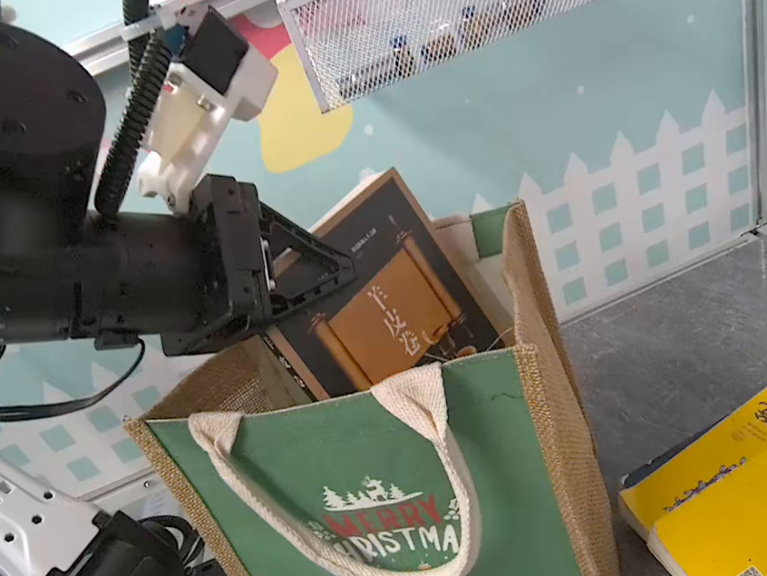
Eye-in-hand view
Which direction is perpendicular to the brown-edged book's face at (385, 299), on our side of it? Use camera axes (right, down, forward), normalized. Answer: (0.53, -0.28, -0.80)
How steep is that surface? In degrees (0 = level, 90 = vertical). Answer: 67°
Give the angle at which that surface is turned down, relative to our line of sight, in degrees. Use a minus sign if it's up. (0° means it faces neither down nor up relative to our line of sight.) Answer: -18
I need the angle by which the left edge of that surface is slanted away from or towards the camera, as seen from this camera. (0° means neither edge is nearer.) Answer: 34° towards the camera
